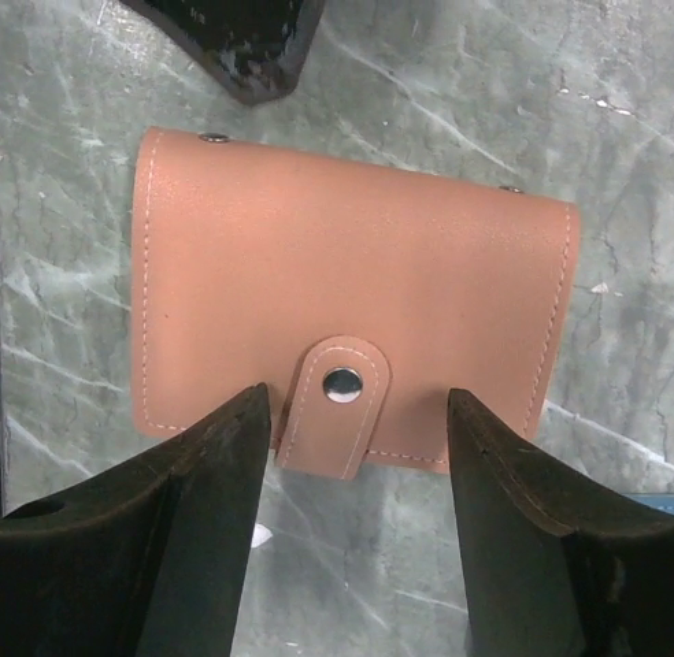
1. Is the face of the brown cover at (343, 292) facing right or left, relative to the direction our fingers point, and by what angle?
1° right.
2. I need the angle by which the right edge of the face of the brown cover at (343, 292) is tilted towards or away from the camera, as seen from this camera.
3° towards the camera.
